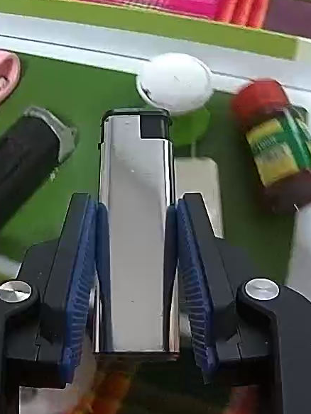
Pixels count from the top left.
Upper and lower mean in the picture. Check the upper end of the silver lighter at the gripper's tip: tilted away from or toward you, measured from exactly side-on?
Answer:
away
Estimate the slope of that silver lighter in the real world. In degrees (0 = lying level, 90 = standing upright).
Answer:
8 degrees
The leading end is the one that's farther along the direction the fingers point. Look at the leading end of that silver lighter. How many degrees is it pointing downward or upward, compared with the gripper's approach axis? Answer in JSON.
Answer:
{"direction": "up", "degrees": 41}
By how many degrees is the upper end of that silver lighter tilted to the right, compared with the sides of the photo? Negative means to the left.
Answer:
-1
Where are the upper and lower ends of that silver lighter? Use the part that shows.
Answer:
[136, 108] and [139, 359]
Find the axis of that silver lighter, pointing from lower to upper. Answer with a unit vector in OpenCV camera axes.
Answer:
x=-0.03, y=-0.94, z=0.34
